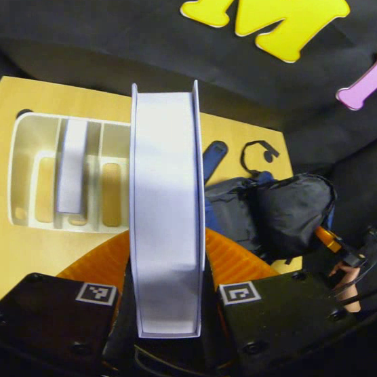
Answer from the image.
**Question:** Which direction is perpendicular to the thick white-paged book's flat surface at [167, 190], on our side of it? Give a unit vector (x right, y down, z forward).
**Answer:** [0.12, -0.04, -0.99]

